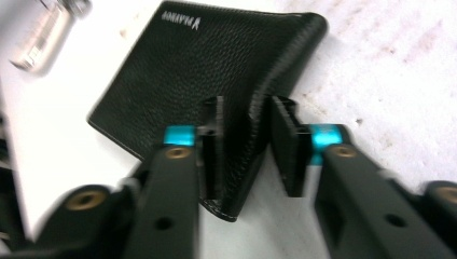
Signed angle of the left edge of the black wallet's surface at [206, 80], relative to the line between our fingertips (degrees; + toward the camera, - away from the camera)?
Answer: -24
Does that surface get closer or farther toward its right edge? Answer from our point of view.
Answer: closer
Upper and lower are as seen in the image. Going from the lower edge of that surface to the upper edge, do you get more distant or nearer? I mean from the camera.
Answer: more distant
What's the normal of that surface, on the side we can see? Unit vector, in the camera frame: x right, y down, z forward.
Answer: x=-0.40, y=-0.25, z=-0.88
